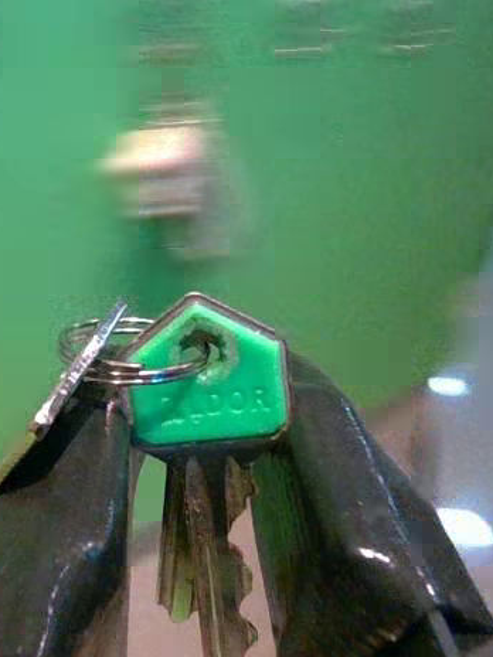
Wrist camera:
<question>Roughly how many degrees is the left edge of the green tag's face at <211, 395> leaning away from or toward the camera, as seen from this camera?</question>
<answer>0°</answer>
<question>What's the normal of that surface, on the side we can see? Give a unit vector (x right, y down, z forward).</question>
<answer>(0.06, 0.07, -1.00)</answer>
